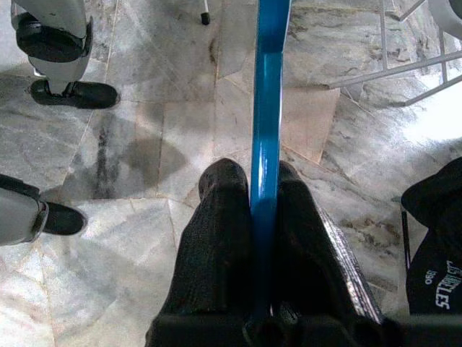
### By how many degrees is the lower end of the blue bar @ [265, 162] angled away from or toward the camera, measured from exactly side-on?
4 degrees toward

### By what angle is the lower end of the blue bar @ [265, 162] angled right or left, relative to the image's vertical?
2 degrees left

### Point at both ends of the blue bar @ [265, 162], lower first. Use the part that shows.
[260, 318] and [270, 0]

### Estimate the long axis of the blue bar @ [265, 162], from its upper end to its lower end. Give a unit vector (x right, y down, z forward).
x=-0.03, y=1.00, z=-0.01

